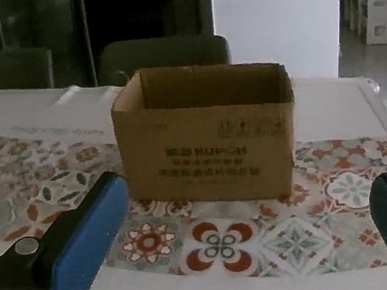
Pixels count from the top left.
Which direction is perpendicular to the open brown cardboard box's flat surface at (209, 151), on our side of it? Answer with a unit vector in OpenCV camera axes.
(-0.13, 0.56, -0.82)
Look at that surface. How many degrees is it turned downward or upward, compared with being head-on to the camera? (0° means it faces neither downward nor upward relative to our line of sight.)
35° downward.
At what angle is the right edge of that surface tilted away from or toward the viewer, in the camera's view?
7° toward the viewer.
